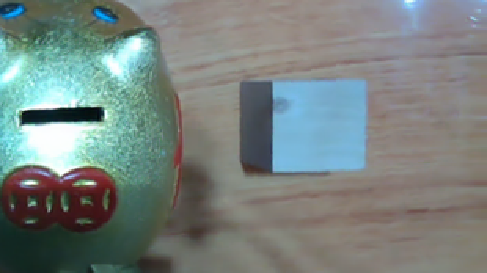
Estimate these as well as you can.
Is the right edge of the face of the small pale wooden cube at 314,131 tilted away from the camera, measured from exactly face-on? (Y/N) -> Y
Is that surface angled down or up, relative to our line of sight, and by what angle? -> 4 degrees down
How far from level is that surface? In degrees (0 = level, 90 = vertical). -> 1 degree
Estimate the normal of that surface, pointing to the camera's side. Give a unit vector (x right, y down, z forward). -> (0.35, 0.08, -0.93)
